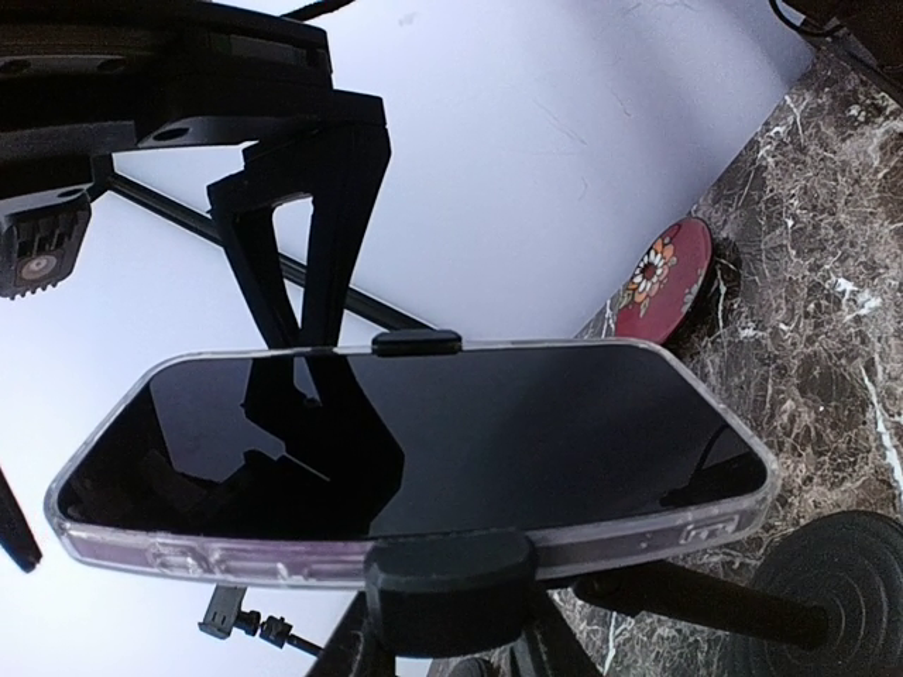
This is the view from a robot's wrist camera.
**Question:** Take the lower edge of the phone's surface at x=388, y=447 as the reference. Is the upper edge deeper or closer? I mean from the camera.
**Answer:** Deeper.

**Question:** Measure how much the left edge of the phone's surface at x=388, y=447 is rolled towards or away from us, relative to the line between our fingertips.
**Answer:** 0°.

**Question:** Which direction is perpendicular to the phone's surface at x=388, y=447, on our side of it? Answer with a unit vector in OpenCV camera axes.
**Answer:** x=-0.01, y=-0.90, z=-0.43

